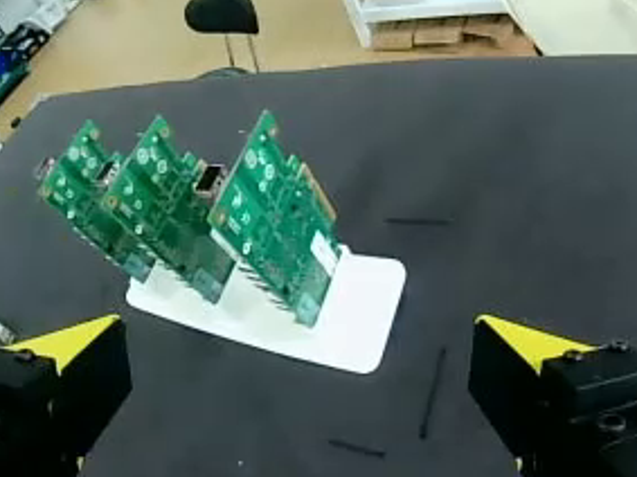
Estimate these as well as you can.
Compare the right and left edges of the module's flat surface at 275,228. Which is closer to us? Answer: The left edge
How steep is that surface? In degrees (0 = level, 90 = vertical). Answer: 89 degrees
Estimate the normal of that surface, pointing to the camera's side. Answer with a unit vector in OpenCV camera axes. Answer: (0.87, 0.14, -0.48)
